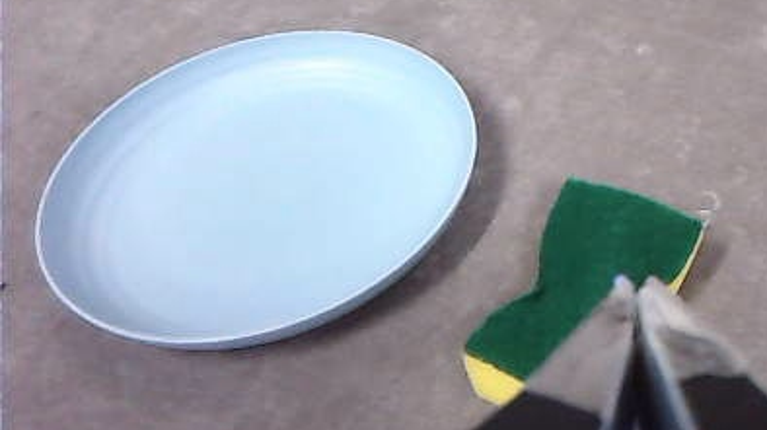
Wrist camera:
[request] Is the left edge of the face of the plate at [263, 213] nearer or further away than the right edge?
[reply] further away
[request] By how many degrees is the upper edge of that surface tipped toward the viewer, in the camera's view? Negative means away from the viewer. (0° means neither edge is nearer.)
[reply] -42
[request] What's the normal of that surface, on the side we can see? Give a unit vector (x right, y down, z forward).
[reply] x=-0.21, y=-0.63, z=-0.74
